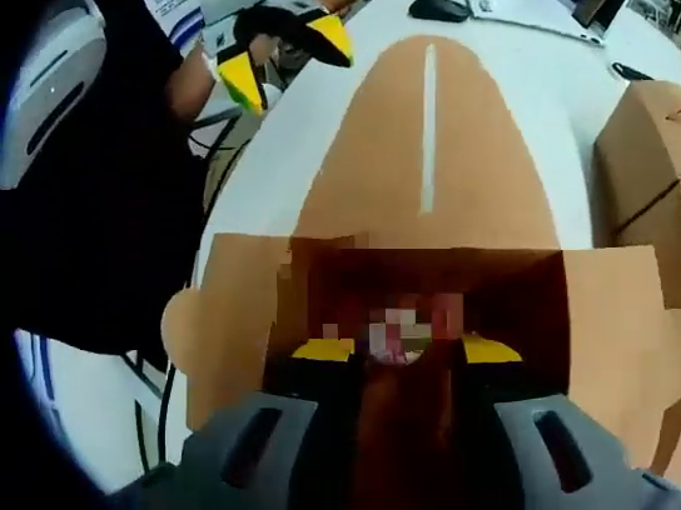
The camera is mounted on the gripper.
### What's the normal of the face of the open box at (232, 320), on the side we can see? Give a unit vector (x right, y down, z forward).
x=-0.33, y=-0.32, z=-0.89

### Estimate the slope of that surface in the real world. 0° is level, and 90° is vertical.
2 degrees

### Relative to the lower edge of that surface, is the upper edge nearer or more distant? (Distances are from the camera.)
More distant

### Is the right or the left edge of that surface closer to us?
Right

